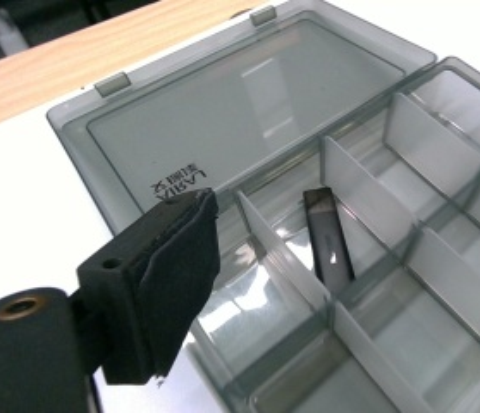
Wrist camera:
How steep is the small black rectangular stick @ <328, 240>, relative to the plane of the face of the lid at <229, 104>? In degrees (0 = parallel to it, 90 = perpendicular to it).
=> 1 deg
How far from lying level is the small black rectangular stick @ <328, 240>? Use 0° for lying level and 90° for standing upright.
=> 1 deg
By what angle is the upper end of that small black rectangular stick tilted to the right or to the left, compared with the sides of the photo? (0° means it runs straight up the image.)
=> left by 13 deg
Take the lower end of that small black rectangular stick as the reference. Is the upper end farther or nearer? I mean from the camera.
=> farther
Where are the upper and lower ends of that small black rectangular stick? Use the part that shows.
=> <316, 188> and <340, 292>
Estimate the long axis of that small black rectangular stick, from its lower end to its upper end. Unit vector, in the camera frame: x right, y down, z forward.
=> (-0.09, -0.86, 0.51)
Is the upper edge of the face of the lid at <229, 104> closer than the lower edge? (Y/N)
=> N
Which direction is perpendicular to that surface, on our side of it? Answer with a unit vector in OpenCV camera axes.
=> (-0.18, -0.51, -0.84)
